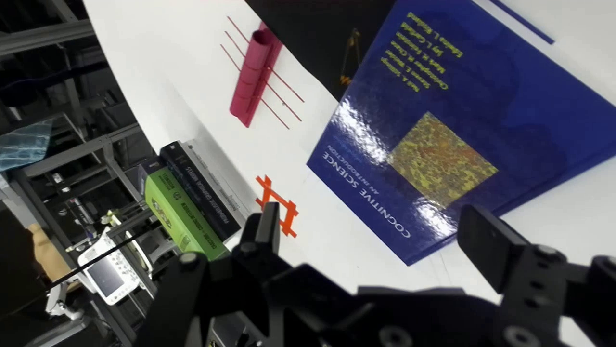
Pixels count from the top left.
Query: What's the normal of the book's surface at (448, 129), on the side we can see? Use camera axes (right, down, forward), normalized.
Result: x=-0.64, y=0.49, z=-0.59
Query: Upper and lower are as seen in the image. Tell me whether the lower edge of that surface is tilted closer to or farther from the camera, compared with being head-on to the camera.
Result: farther
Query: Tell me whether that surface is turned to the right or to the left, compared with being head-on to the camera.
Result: left
